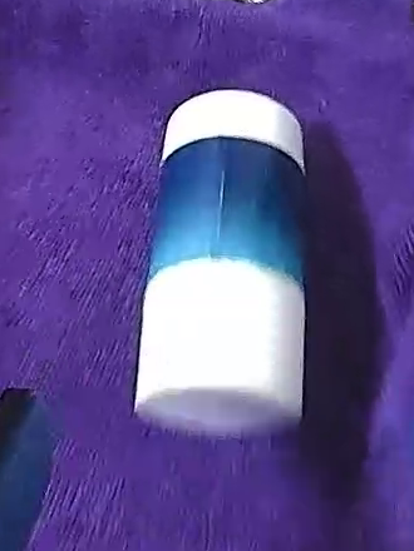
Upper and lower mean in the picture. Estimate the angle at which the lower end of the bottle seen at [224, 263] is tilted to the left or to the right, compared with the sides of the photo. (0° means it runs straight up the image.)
To the left by 2°.

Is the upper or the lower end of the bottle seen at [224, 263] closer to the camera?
The lower end.

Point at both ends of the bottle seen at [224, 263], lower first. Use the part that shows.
[219, 436] and [230, 89]

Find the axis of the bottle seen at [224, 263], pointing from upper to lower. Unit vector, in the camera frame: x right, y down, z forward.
x=-0.04, y=0.90, z=-0.43

